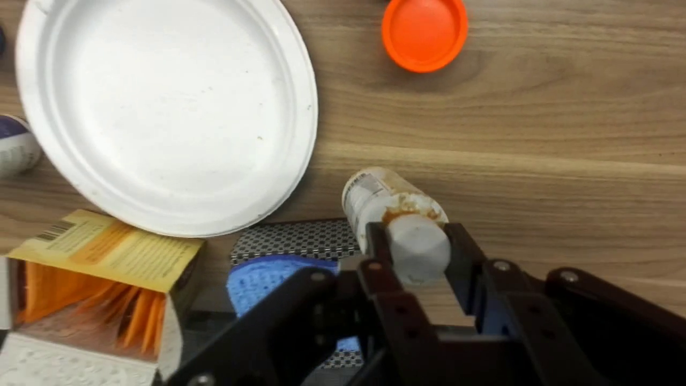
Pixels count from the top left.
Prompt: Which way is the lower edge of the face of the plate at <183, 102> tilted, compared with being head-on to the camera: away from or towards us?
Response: Away.

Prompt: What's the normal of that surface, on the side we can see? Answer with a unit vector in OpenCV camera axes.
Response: [-0.01, 0.34, -0.94]

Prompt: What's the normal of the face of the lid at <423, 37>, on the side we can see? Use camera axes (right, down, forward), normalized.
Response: [-0.03, 0.35, -0.94]

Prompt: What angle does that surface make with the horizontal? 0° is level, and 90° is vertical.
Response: 1°.

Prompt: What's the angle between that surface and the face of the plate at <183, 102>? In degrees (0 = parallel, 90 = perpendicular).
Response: 1°.

